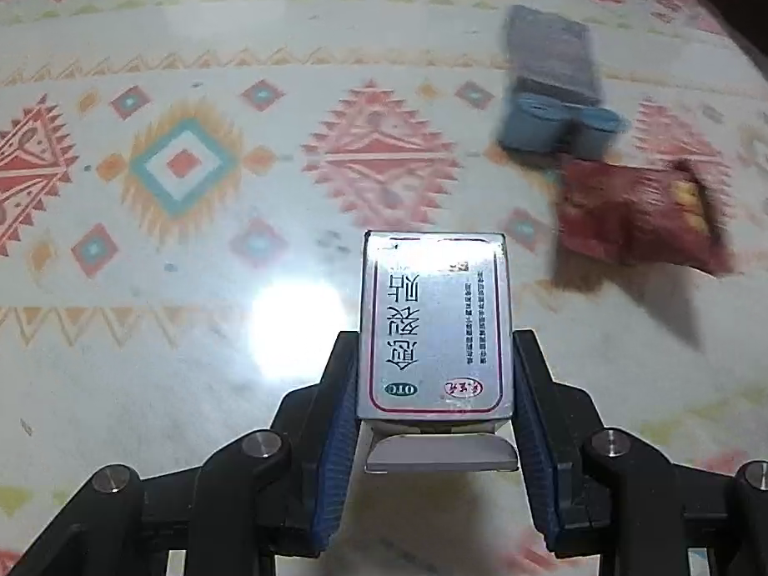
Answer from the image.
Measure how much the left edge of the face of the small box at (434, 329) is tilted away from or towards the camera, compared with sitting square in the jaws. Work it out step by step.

Normal (right, down, forward): (-0.06, -0.37, -0.93)
Line between the fingertips: (1.00, 0.01, -0.09)
Result: 1° towards.

